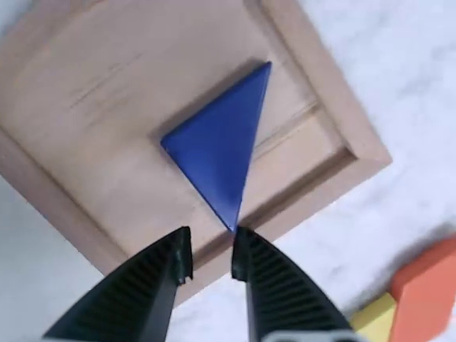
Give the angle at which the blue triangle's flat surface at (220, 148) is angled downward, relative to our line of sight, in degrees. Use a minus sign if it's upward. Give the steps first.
Normal (right, down, forward): x=0.07, y=0.26, z=-0.96
Result: 12

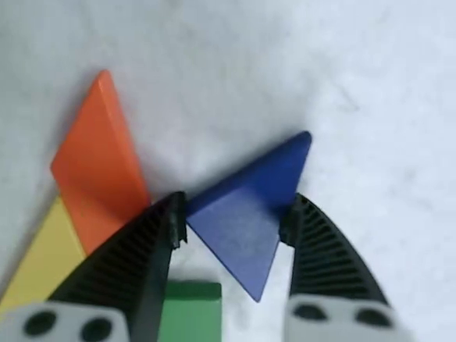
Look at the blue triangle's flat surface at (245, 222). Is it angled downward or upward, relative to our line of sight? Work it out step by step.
Normal (right, down, forward): x=0.09, y=0.46, z=-0.88
Result: down

